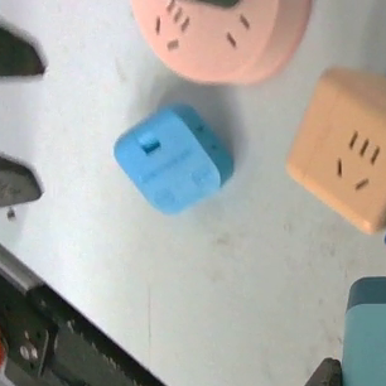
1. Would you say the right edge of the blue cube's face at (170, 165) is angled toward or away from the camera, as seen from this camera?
Toward.
